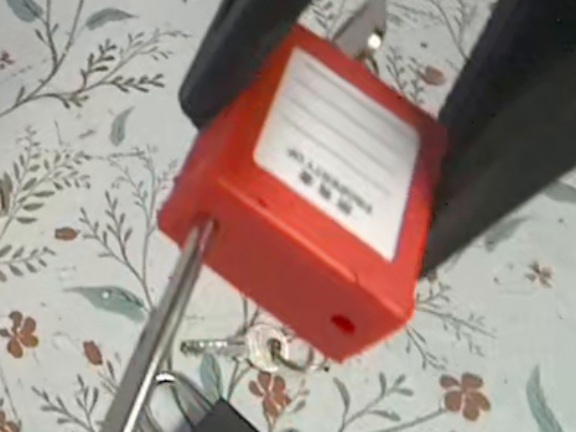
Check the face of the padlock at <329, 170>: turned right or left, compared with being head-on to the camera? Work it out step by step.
Normal (right, down, forward): x=0.55, y=-0.45, z=-0.70
Result: Right

